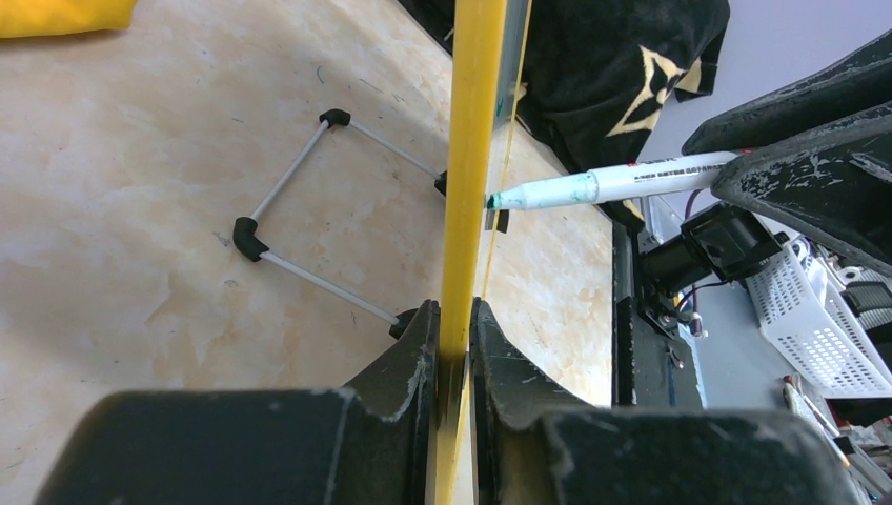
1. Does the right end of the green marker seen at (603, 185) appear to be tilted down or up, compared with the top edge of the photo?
up
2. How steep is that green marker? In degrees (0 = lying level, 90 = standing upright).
42 degrees
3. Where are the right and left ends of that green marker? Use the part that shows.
(743, 166) and (485, 202)
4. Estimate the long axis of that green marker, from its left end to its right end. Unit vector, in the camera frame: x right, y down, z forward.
[0.99, -0.15, 0.03]
